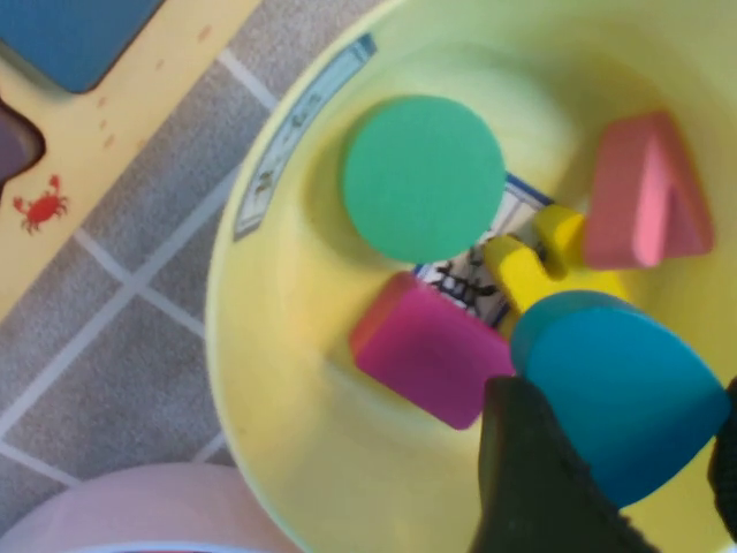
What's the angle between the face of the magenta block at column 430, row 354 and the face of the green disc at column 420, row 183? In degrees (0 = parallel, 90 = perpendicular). 0°
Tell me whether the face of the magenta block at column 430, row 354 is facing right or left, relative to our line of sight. right
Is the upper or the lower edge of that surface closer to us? upper
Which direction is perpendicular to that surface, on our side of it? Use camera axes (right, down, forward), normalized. x=0.09, y=0.27, z=-0.96
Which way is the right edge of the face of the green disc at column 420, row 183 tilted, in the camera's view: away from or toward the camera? away
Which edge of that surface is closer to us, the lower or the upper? upper
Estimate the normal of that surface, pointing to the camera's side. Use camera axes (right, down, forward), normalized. x=0.09, y=0.27, z=-0.96
